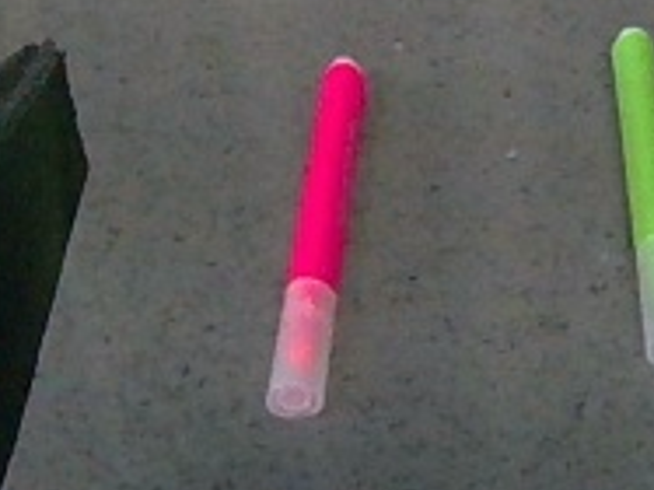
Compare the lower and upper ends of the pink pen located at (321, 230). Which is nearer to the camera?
lower
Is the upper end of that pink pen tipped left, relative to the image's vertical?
no
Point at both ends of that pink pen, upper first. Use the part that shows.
(348, 58) and (292, 416)
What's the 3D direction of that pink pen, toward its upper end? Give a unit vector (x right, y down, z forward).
[0.10, -0.76, 0.64]
